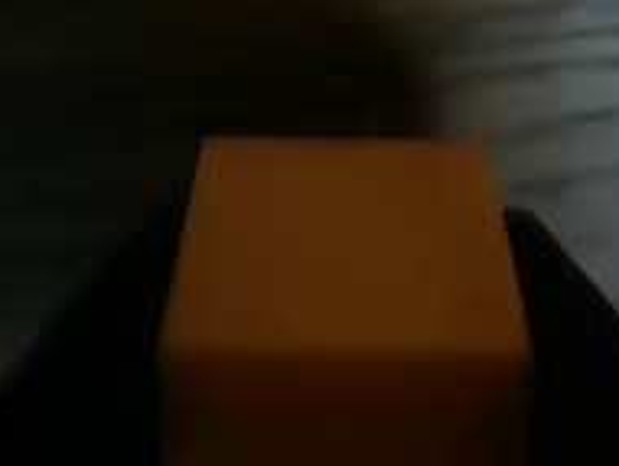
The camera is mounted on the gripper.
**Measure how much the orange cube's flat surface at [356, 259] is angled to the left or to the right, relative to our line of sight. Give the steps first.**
Normal (right, down, forward): [-0.01, -0.72, -0.69]
Result: 1 degree right

